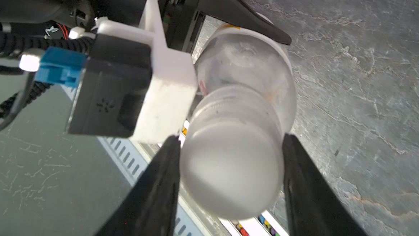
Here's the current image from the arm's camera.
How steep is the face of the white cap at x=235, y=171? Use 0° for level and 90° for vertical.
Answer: 16 degrees
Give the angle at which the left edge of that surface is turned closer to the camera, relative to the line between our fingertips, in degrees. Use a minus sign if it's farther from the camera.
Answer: -4
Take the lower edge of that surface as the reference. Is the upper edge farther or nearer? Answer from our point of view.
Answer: nearer
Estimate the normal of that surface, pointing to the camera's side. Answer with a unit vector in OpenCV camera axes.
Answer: (-0.14, 0.42, -0.90)
